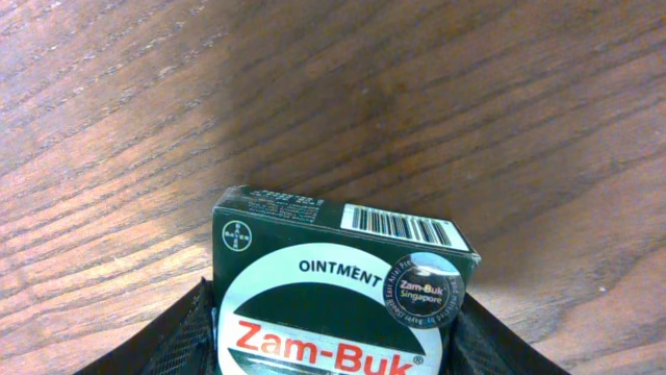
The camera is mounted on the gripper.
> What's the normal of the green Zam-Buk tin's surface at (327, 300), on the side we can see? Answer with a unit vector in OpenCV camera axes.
(-0.11, 0.15, -0.98)
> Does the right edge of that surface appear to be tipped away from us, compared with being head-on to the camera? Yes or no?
no
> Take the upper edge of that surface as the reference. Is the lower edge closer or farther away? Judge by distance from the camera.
farther away
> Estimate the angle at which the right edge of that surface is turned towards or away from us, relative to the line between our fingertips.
7° towards us
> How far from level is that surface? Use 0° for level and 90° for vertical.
6°
